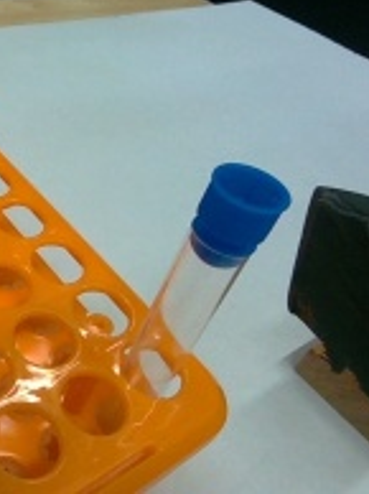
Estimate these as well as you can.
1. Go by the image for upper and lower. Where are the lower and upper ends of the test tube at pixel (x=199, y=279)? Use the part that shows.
(x=138, y=386) and (x=260, y=171)
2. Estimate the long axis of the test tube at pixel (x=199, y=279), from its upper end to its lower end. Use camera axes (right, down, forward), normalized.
[-0.34, 0.69, 0.63]
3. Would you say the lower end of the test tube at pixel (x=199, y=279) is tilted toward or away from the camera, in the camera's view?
away
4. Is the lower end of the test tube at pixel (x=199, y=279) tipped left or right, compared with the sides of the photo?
left
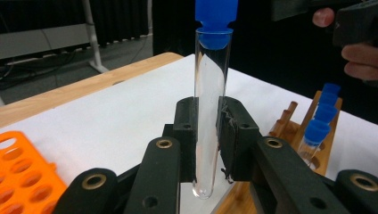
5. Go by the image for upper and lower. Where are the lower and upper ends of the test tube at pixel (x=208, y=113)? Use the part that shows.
(x=203, y=198) and (x=213, y=29)
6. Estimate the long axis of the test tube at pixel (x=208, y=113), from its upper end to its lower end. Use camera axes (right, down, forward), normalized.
[0.00, 0.87, 0.49]
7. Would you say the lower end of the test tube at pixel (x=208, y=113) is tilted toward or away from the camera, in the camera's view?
away
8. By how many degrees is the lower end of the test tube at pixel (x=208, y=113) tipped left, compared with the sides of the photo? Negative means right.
3
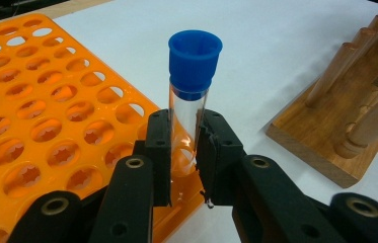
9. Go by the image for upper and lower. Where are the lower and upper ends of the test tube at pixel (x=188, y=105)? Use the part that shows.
(x=180, y=177) and (x=195, y=30)
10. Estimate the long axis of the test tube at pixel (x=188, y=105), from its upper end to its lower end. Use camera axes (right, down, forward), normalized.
[-0.08, 0.69, 0.72]
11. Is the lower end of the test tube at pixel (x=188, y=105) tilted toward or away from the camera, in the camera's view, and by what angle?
47 degrees away
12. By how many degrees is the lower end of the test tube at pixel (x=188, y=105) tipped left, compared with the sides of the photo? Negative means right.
6
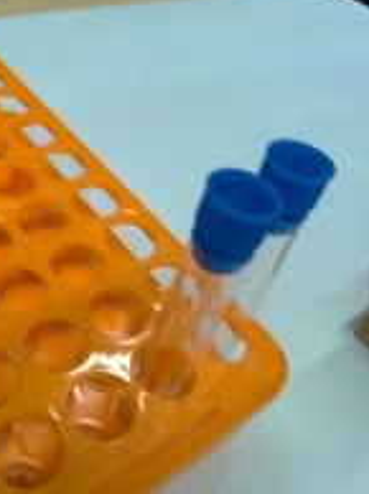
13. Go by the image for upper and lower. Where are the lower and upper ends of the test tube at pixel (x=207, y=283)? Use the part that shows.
(x=157, y=395) and (x=255, y=174)
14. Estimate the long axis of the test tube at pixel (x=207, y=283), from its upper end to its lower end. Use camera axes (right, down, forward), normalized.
[-0.22, 0.60, 0.77]
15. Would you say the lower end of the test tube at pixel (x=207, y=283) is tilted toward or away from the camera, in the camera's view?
away
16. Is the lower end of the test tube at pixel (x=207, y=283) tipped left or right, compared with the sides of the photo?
left
